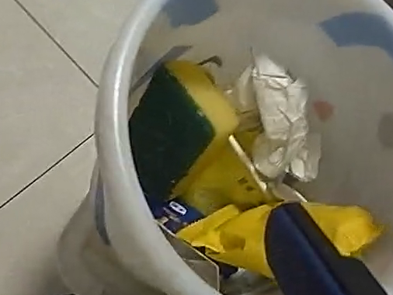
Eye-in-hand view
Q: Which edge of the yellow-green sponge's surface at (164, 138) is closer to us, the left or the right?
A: right
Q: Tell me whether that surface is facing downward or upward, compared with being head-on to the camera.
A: down
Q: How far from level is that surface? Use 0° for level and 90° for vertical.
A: 69°
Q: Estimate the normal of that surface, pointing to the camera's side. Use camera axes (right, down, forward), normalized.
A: x=-0.72, y=0.22, z=-0.65
